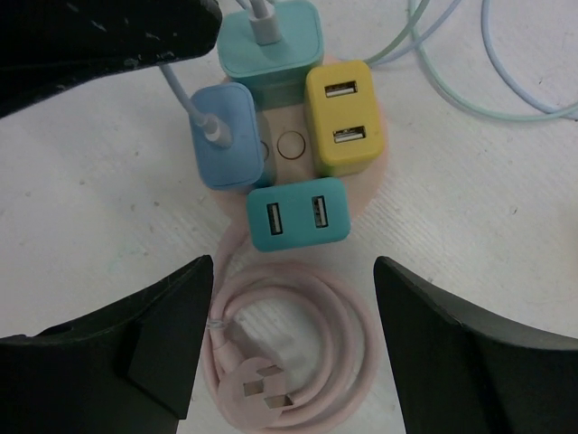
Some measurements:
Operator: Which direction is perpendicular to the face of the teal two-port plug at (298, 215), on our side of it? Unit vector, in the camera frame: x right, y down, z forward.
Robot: x=-0.07, y=0.06, z=-1.00
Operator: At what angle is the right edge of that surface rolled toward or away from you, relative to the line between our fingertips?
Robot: Toward by 3°
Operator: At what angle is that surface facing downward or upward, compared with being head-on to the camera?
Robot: Down by 3°
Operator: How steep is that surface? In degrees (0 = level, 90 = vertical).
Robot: 3°
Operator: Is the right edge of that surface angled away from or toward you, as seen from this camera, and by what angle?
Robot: Toward by 3°
